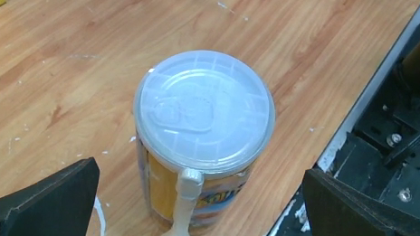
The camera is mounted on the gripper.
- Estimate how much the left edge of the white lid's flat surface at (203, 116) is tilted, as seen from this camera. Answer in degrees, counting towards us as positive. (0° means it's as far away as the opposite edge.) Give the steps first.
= Normal (right, down, forward): (0.09, -0.41, -0.91)
Result: 5
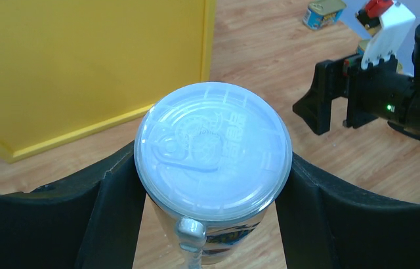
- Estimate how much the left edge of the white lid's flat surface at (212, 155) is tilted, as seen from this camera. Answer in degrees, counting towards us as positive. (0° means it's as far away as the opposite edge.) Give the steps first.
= Normal (right, down, forward): (0.02, -0.50, -0.87)
Result: 2
